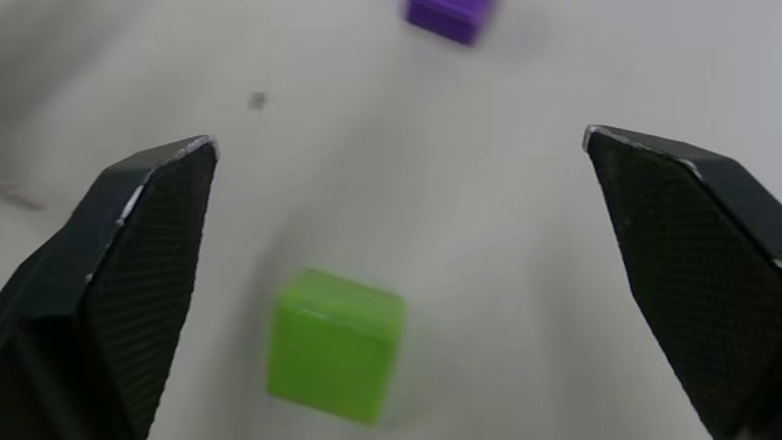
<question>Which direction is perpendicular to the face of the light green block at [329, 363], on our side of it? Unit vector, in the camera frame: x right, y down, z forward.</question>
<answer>(-0.08, 0.42, -0.91)</answer>
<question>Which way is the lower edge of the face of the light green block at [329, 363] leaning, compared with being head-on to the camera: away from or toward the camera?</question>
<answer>away from the camera</answer>
